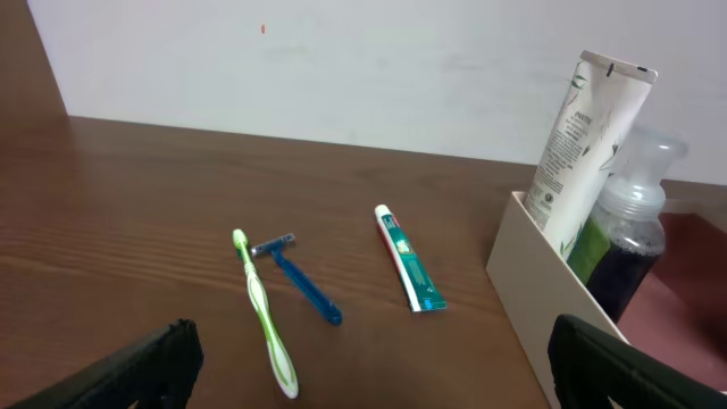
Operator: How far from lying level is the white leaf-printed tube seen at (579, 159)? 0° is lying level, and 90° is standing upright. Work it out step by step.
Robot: Ends: lower (541, 250); upper (621, 56)
Axis, upper to lower (right, down, forward): (-0.15, 0.89, 0.43)
Up: (0.07, -0.85, -0.53)
Result: 83 deg
